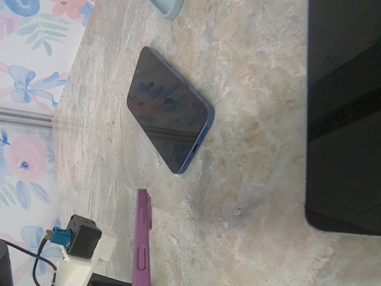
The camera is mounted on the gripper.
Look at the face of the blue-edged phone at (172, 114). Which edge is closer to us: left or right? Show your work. Normal (right, down, forward): (-0.73, -0.10, -0.68)
Result: the right edge
